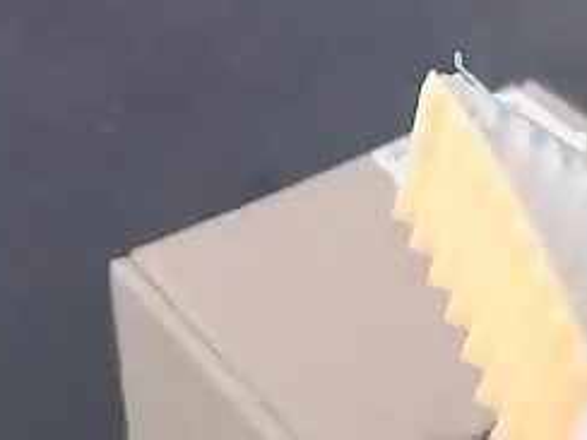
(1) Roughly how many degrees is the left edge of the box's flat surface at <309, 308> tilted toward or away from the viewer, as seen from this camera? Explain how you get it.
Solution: Normal (right, down, forward): [-0.03, -0.78, -0.62]
Result: away by 1 deg
